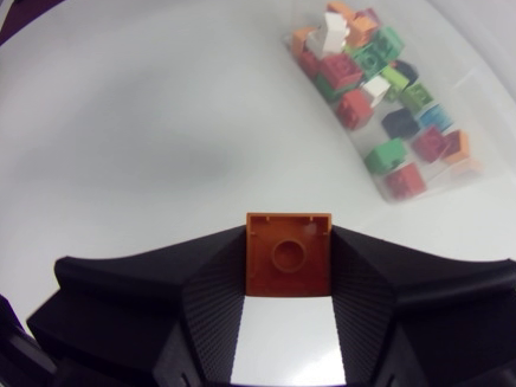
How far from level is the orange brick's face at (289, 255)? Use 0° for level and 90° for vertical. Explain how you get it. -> Normal (right, down, forward): [-0.17, -0.09, -0.98]
Up: [0.04, -0.26, -0.96]
Result: 15 degrees.
